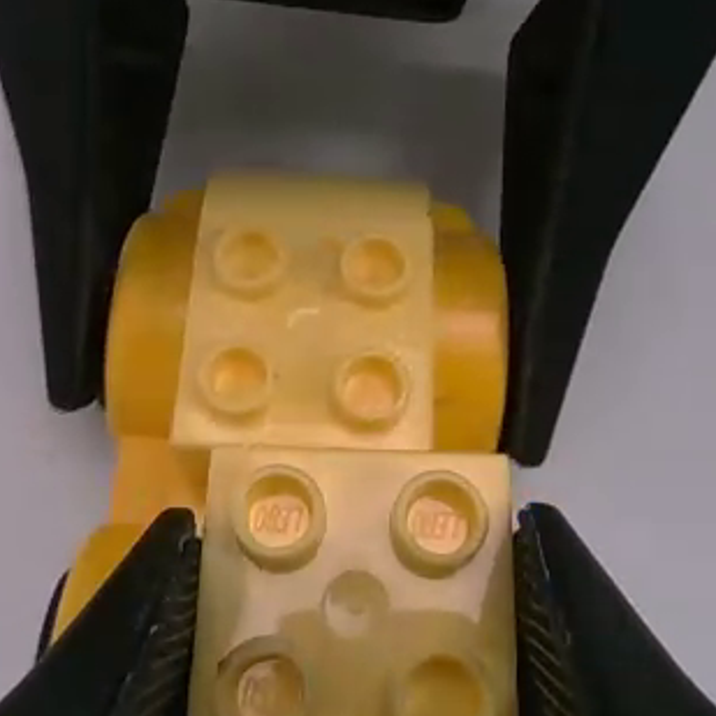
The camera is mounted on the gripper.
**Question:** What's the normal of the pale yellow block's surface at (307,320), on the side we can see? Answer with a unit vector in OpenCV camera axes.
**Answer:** x=0.03, y=-0.31, z=-0.95

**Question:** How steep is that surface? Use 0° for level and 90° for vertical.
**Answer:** 3°

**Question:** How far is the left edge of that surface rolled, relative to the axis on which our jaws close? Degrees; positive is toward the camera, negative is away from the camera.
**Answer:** 1

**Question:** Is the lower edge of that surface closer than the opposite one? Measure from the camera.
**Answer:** yep

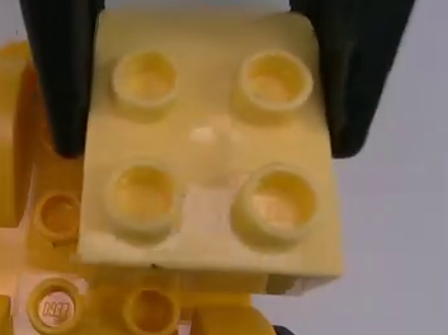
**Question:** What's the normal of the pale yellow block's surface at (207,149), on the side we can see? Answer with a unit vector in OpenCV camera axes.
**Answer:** x=0.22, y=-0.32, z=-0.92

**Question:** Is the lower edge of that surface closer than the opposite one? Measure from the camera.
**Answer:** yep

